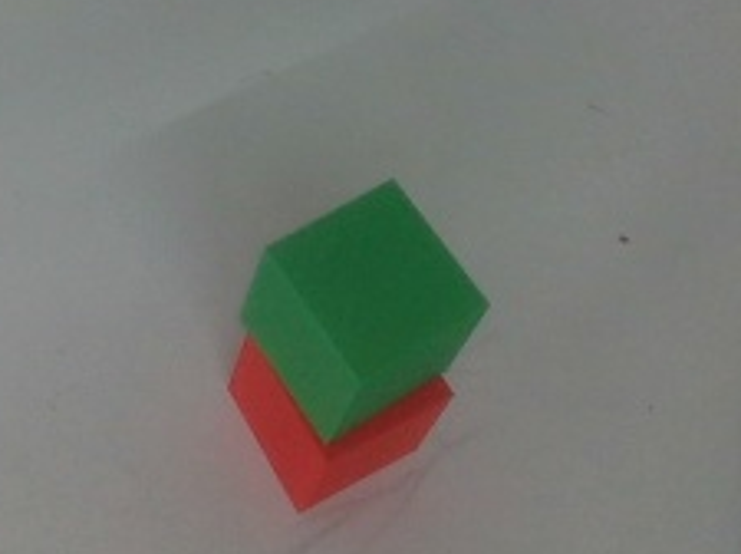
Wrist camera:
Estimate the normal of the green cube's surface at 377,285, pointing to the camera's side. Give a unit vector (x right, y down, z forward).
(0.16, -0.37, -0.91)
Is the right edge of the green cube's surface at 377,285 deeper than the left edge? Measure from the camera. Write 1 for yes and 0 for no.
1
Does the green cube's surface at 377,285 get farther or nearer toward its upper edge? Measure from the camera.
Farther
